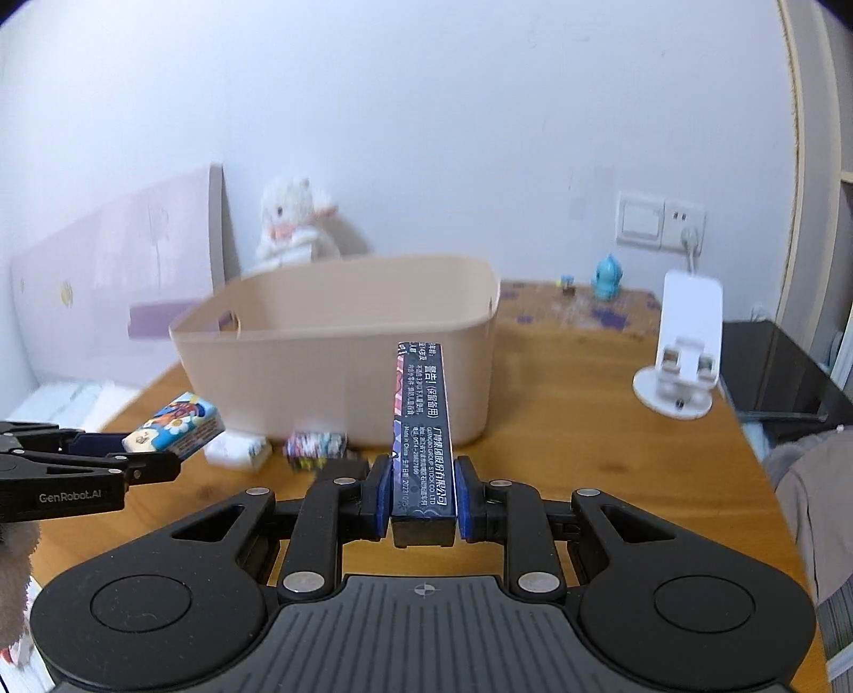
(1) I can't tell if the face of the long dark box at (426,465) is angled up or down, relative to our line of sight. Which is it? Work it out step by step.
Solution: Normal (right, down, forward): [-0.02, -0.85, -0.52]
Result: Up
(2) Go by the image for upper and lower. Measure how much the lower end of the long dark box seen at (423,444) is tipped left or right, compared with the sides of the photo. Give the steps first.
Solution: Ends: lower (427,546); upper (420,342)
Result: Right by 2°
